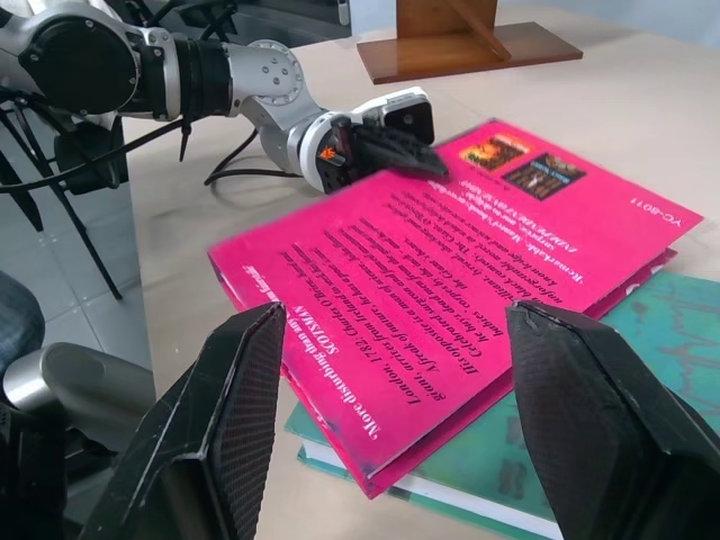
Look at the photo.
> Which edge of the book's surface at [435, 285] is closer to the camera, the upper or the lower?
Lower
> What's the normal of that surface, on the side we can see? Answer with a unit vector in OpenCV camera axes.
x=-0.08, y=-0.73, z=-0.68
